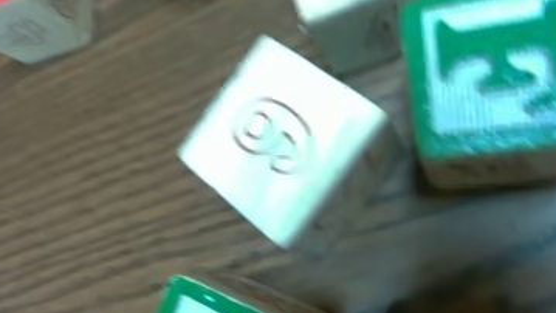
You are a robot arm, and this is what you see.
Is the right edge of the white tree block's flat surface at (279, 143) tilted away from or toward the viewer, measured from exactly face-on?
Toward the viewer.

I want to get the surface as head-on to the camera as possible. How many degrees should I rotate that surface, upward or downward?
Turn it 15° downward.

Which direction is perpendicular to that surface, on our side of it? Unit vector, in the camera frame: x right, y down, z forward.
(-0.31, -0.22, -0.92)

